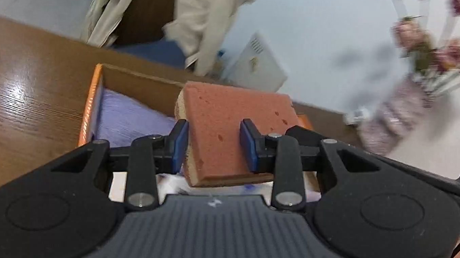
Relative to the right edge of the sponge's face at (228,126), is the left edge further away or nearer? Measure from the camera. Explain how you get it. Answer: Normal (right, down, forward): (0.48, -0.49, -0.72)
Result: Nearer.
